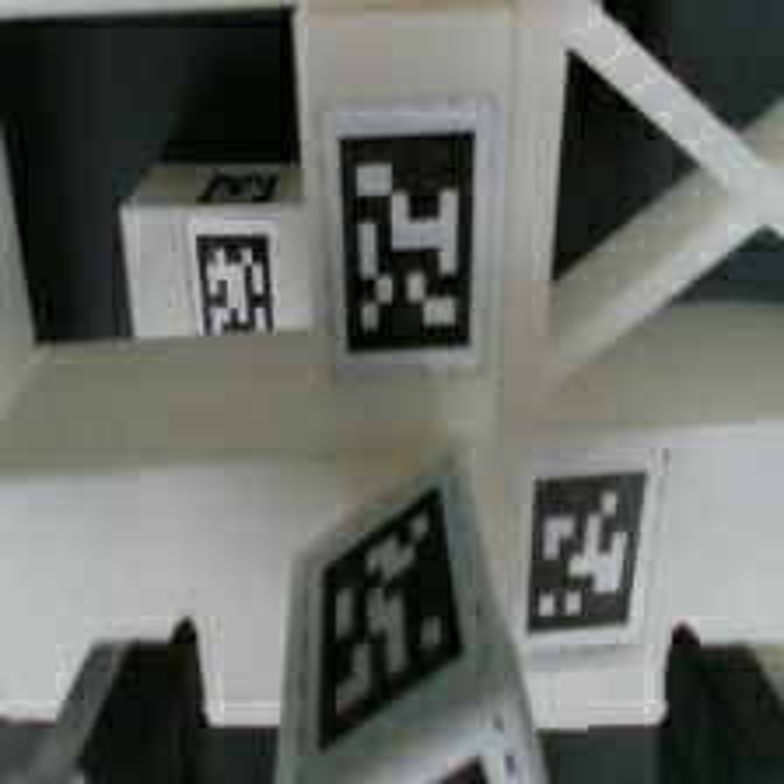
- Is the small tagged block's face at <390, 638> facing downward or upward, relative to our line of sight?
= Up
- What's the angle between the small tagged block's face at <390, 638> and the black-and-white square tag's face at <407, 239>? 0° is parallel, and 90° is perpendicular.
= 86 degrees
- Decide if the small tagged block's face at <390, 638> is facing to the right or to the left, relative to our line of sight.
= Left
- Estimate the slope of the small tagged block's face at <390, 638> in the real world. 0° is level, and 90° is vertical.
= 86 degrees
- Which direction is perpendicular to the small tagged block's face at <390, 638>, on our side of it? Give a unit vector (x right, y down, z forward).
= [-0.41, -0.76, -0.50]
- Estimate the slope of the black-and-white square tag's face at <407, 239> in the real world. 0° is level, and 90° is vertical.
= 1 degree
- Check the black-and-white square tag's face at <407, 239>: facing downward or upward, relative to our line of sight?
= Down
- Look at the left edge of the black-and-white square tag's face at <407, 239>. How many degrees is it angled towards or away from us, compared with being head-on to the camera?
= 4 degrees towards
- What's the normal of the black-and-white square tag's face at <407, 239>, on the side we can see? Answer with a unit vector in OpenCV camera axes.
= [0.04, 0.47, -0.88]
